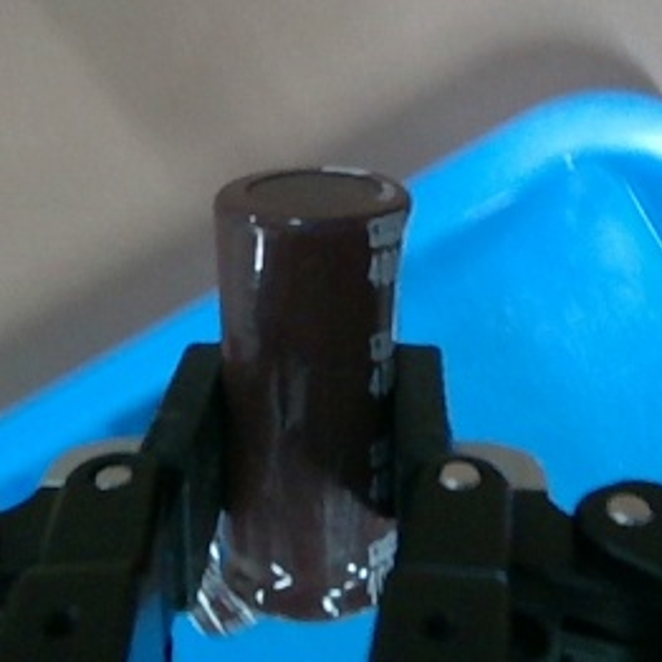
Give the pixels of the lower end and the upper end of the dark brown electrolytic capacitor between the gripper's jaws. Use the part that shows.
(308, 618) and (309, 169)

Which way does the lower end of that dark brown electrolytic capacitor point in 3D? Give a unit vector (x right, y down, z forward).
(0.00, 0.94, 0.34)

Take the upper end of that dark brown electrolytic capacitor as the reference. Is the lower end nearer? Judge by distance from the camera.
no

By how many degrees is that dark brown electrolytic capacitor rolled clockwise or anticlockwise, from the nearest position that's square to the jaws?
2 degrees clockwise

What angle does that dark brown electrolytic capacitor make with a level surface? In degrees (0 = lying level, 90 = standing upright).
4 degrees

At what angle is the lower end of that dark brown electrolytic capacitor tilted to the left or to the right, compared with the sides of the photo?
0 degrees

